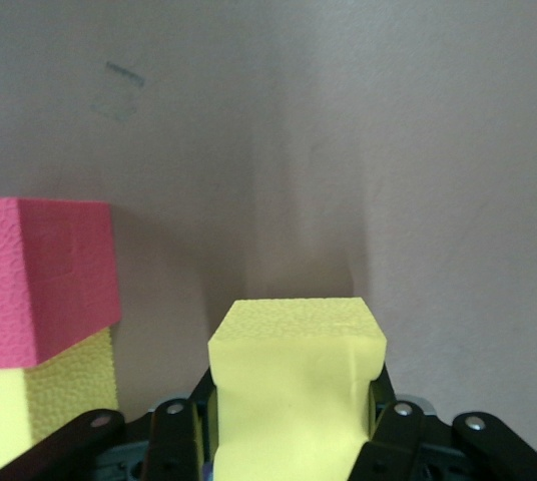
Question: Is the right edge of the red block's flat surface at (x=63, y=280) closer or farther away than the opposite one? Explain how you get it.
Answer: Normal (right, down, forward): (0.99, -0.07, -0.10)
Result: Farther away

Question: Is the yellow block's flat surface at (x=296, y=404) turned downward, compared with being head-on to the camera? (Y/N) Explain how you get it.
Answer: Normal (right, down, forward): (-0.09, 0.09, -0.99)
Result: Y

